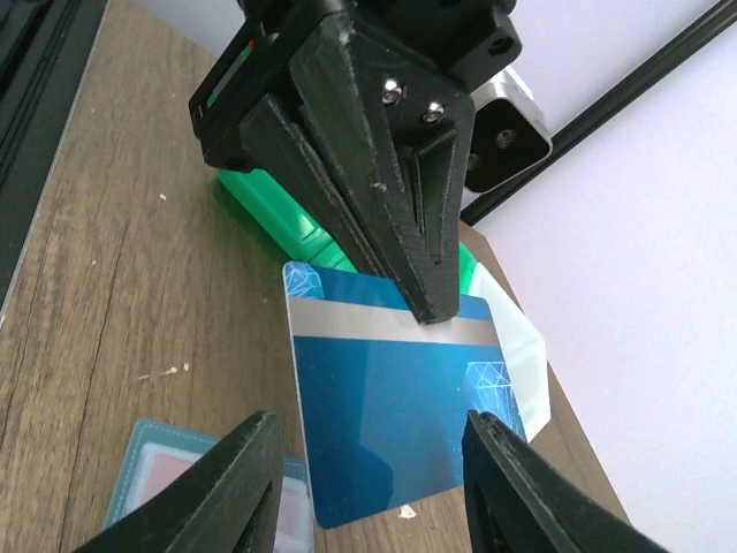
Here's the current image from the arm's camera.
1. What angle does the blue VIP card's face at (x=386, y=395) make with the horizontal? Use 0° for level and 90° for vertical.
15 deg
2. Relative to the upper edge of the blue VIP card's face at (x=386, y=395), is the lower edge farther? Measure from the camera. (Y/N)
N
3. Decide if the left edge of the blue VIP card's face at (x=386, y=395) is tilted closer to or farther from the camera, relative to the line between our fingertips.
closer to the camera
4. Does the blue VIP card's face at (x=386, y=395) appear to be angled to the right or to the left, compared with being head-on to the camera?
to the right
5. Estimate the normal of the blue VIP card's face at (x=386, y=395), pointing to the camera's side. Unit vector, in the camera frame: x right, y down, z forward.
(0.68, -0.36, -0.64)
